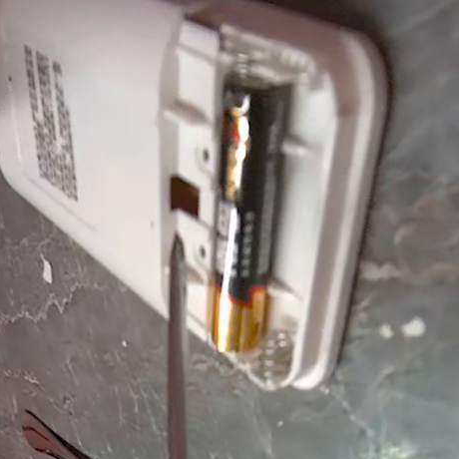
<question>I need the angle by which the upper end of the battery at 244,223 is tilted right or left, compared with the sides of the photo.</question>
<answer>Right by 4°</answer>
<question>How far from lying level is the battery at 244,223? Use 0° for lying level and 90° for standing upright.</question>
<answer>1°</answer>
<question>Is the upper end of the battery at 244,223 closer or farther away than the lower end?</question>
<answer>Closer</answer>
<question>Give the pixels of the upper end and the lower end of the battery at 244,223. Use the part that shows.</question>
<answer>254,69 and 236,355</answer>
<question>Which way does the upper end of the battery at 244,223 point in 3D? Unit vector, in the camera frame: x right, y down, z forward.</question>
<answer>x=0.04, y=-0.93, z=-0.36</answer>
